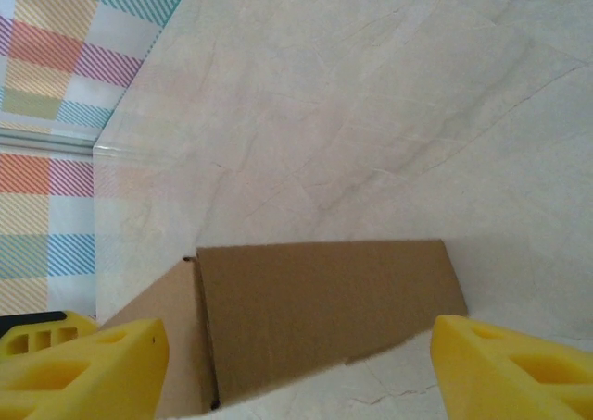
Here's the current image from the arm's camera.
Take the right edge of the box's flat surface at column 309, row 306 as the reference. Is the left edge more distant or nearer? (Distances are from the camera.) Nearer
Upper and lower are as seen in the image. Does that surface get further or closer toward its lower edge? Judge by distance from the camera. Closer
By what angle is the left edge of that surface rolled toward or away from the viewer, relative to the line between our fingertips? Toward the viewer by 39°
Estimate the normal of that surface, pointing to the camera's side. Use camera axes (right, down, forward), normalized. [0.62, -0.40, -0.67]
